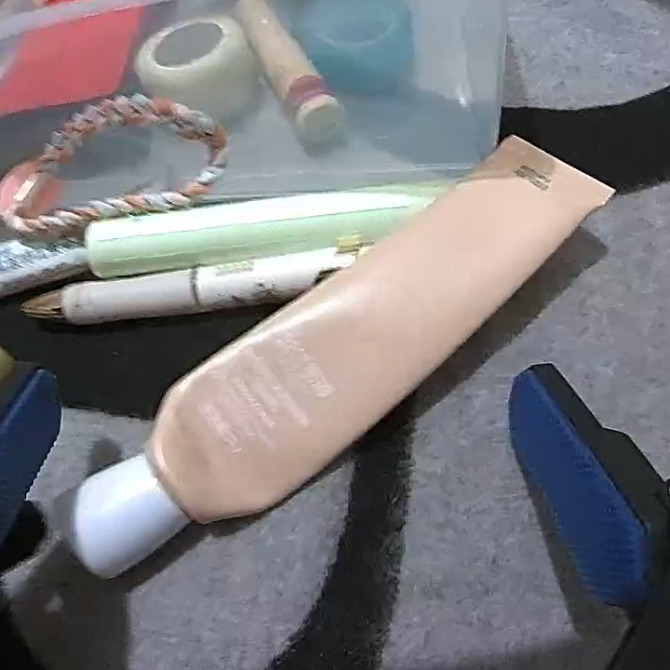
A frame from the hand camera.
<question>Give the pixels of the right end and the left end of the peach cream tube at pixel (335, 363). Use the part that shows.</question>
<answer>(579, 149) and (71, 549)</answer>
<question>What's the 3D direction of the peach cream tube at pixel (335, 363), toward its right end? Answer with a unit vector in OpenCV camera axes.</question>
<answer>(0.77, -0.61, 0.18)</answer>
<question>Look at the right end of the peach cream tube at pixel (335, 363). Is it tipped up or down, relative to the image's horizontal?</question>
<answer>Up</answer>
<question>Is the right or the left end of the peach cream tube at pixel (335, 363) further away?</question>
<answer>Right</answer>
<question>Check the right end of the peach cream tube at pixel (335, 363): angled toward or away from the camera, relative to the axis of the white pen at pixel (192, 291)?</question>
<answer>Away</answer>
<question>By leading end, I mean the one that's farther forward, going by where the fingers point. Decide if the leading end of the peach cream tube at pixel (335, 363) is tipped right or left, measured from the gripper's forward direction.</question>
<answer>Right</answer>
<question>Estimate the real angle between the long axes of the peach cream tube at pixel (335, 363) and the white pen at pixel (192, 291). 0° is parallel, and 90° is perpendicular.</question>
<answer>33°</answer>
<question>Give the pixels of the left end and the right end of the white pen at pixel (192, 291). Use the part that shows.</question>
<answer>(26, 313) and (359, 264)</answer>
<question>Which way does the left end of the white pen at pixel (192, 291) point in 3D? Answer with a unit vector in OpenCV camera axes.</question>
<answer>(-0.99, 0.15, 0.08)</answer>
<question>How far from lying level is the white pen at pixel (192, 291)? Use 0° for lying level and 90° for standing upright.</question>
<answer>2°</answer>
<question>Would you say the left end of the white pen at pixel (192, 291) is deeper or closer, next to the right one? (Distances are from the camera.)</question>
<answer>Deeper</answer>
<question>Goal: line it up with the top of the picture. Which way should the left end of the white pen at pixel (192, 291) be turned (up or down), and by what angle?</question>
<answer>Turn it 8° up</answer>
